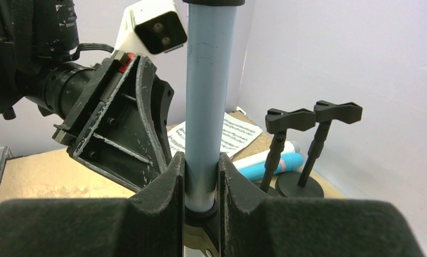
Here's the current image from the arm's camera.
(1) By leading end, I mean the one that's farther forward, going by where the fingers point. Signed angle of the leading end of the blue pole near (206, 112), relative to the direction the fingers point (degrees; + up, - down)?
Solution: 71
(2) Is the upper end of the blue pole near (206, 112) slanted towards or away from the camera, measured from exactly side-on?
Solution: towards
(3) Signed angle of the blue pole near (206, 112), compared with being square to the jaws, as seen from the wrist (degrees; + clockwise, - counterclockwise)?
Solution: 2
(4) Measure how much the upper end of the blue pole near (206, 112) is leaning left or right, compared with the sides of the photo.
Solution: 3° right
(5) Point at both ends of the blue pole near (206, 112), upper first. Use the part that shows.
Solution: (211, 5) and (201, 212)
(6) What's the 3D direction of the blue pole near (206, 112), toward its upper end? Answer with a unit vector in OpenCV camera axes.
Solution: [0.06, -0.86, -0.51]
